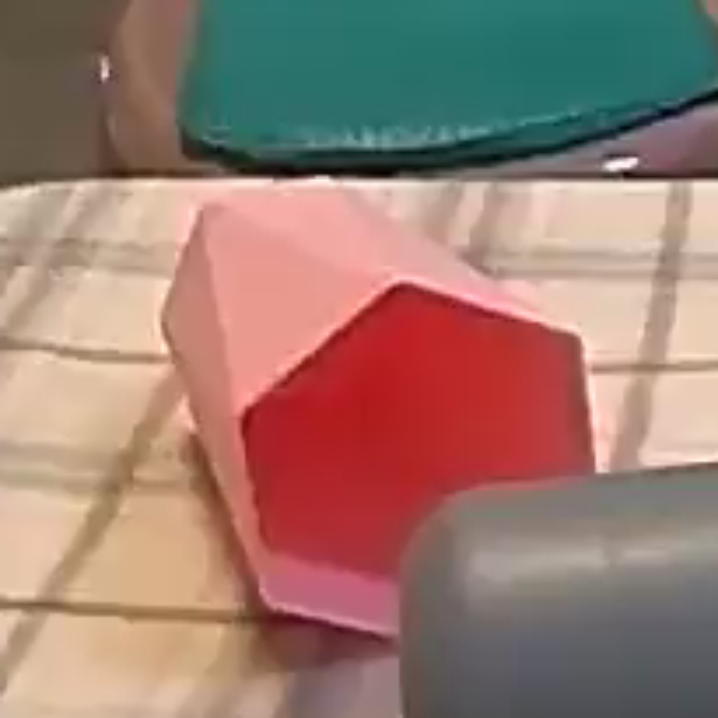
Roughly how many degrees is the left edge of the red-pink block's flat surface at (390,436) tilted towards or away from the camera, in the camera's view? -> Towards the camera by 16°
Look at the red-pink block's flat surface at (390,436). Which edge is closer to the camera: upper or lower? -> The upper edge
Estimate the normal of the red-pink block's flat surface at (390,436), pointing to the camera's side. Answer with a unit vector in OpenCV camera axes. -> (0.24, 0.35, -0.91)
